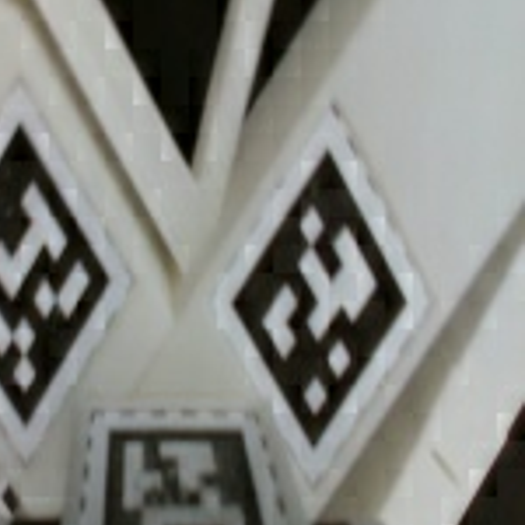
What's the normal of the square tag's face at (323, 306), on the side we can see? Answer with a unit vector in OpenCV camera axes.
(0.20, 0.25, -0.95)
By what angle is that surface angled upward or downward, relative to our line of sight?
18 deg down
